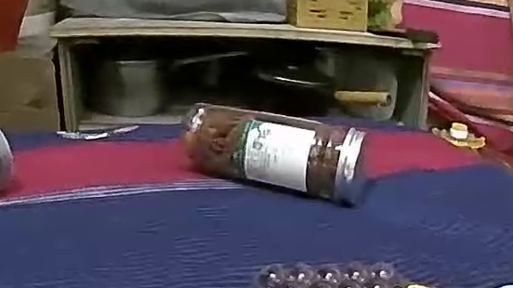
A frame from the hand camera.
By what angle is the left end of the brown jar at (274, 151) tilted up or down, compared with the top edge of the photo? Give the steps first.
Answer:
Ends: left (182, 132); right (365, 171)
Result: Up by 12 degrees.
